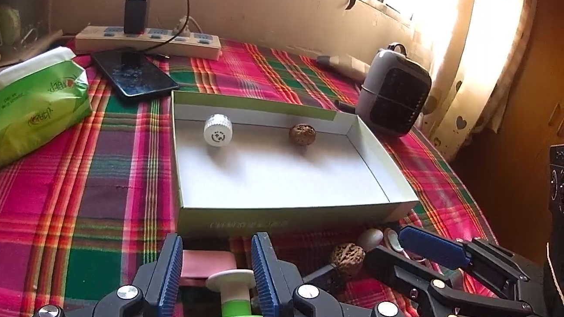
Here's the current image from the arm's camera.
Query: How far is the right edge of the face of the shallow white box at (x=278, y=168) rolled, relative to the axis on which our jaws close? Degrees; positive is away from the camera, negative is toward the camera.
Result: 11
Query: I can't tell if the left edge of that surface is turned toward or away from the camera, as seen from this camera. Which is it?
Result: Toward the camera.
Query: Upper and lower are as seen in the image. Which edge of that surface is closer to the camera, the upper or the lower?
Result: The lower edge.
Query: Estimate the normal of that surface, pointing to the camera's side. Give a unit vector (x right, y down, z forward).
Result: (0.36, -0.71, -0.60)
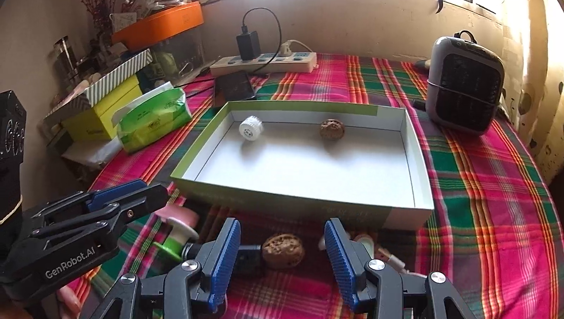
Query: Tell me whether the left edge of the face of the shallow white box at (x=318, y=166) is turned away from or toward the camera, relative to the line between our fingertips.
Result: Away from the camera.
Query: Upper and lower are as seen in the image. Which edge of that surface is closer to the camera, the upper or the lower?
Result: The lower edge.
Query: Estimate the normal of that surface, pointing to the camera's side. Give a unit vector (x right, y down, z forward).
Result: (-0.13, -0.70, -0.70)
